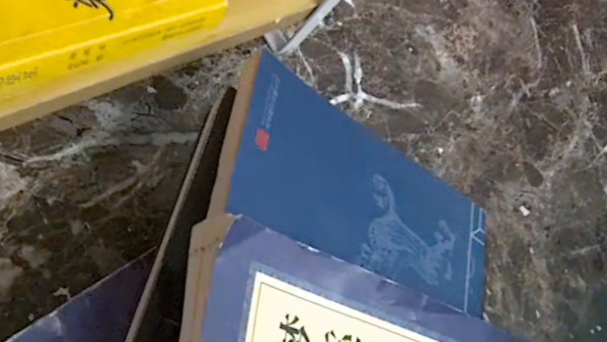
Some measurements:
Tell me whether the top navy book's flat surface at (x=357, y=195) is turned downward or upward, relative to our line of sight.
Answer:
Up
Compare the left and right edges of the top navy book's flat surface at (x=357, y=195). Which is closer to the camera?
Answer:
Left
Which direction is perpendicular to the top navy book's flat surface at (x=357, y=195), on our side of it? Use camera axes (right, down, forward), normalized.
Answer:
[0.63, -0.34, -0.70]
